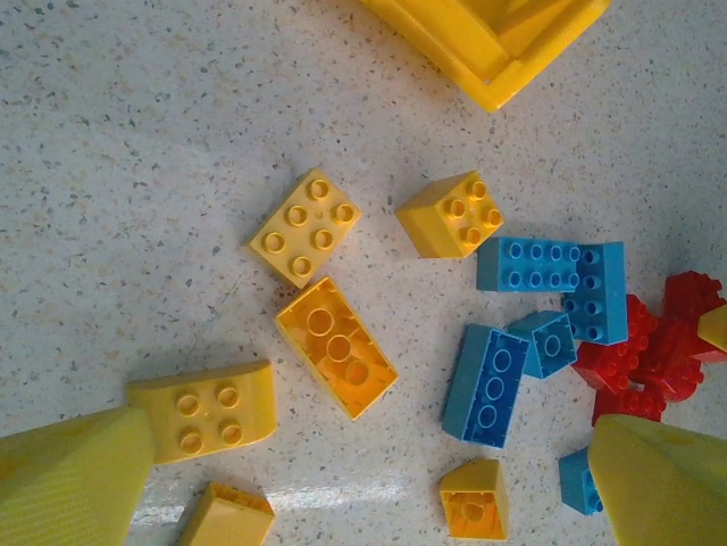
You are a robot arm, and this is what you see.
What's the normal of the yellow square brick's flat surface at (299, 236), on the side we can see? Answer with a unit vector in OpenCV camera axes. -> [0.44, -0.01, -0.90]
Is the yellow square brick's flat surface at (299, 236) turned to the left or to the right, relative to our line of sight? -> To the right.
